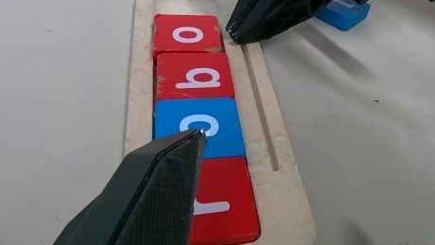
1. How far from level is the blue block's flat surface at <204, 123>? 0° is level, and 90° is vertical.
1 deg.
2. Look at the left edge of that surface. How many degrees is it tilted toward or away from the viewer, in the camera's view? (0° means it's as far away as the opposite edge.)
1 deg toward the viewer.
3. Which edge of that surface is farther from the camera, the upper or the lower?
The upper edge.
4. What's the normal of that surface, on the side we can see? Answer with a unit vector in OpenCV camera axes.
(0.04, -0.67, -0.74)
